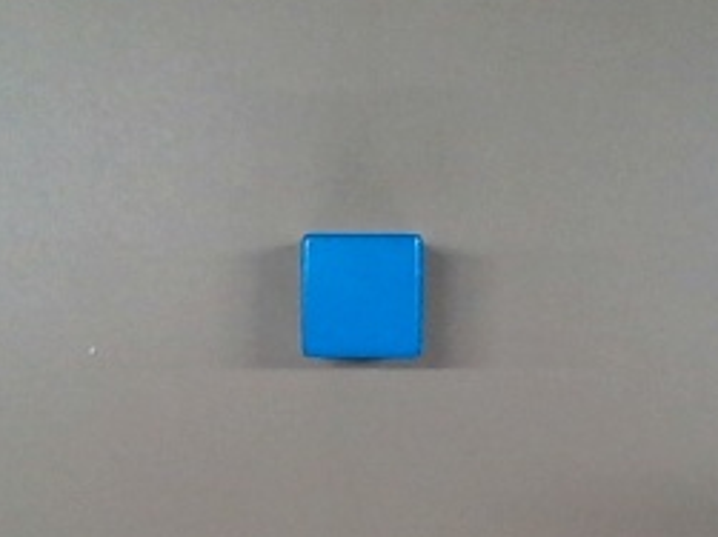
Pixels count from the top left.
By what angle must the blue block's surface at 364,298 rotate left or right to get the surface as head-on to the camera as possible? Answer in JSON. {"turn": "left", "degrees": 2}
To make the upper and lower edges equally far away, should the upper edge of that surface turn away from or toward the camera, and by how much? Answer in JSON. {"turn": "none", "degrees": 0}
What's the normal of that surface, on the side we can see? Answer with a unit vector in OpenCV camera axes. [0.03, -0.02, -1.00]
